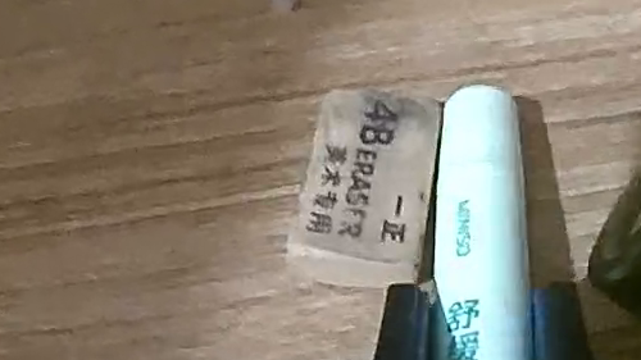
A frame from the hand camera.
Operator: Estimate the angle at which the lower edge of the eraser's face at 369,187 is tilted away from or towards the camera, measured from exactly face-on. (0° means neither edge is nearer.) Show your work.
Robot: Normal (right, down, forward): [-0.08, -0.54, -0.84]
Result: towards by 32°
